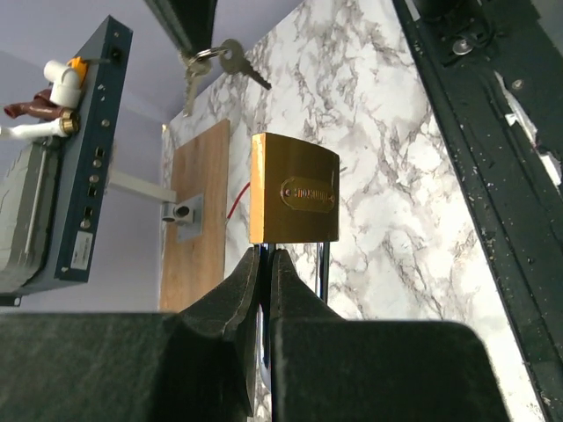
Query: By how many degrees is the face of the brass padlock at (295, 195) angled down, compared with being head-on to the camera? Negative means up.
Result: -2
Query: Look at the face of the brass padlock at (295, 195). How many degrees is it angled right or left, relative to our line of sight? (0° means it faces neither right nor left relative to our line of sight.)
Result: Right by 44 degrees.
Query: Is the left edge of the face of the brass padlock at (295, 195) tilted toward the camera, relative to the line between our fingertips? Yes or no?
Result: Yes.
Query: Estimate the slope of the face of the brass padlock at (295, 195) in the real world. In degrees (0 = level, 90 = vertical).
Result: 85 degrees.
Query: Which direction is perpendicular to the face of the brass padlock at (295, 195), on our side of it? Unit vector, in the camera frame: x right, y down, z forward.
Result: [0.67, 0.01, -0.74]
